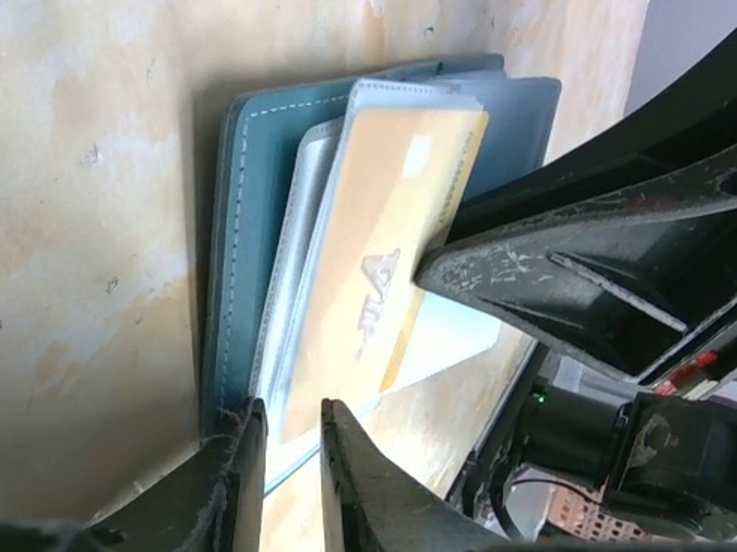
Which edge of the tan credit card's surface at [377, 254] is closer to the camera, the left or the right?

left

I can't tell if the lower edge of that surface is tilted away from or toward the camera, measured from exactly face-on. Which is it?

away

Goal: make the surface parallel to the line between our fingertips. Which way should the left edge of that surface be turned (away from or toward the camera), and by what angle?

turn it away from the camera by 46°

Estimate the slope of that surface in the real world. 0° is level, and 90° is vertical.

11°

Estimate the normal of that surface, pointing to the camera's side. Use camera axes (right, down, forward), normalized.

x=0.78, y=0.41, z=-0.48

